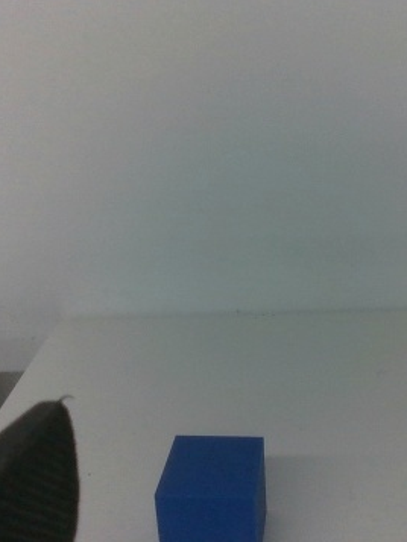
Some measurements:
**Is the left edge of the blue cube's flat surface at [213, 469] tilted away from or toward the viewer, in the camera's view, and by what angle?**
6° away.

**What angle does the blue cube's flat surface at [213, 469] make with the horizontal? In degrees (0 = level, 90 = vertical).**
0°.

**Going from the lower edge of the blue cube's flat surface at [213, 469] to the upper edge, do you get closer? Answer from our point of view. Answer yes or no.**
No.

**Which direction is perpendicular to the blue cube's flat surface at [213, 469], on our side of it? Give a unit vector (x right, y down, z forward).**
(-0.07, -0.92, -0.38)

